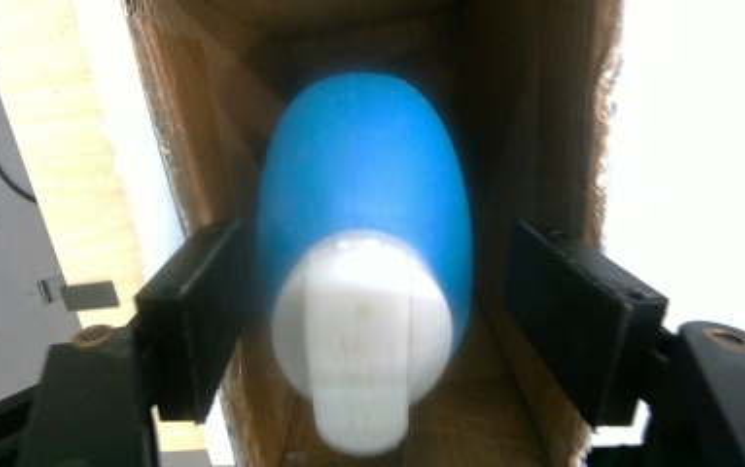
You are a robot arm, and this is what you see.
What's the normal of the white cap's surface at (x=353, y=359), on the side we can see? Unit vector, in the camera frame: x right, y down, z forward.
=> [0.02, 0.12, -0.99]
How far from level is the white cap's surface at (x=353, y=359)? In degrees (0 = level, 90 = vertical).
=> 11°
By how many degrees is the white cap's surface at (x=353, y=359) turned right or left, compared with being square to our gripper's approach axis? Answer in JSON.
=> {"direction": "left", "degrees": 4}
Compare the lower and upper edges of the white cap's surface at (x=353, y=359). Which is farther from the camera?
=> Lower
